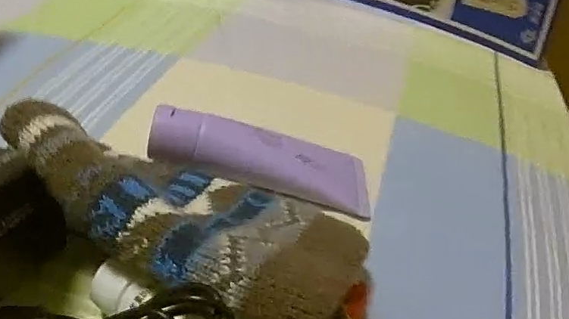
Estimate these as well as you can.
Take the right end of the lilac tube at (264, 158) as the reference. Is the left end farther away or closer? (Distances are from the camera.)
Closer
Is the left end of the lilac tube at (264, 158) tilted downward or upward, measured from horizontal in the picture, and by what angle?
16 degrees up
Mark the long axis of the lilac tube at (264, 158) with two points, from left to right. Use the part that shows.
(150, 128) and (376, 194)
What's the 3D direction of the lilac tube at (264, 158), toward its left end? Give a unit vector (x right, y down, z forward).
[-0.93, -0.26, -0.25]
